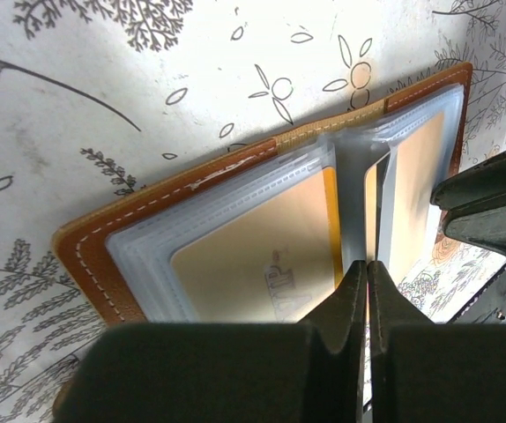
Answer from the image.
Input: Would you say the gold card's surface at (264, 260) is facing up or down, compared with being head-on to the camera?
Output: down
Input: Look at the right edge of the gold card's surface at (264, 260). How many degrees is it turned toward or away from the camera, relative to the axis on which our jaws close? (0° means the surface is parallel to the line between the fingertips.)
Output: 47° away
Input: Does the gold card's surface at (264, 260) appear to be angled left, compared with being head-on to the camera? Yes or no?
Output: no
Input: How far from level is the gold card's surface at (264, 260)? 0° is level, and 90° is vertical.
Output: 3°
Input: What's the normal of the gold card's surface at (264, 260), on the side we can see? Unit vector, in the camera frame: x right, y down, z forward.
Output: x=0.53, y=0.46, z=-0.71
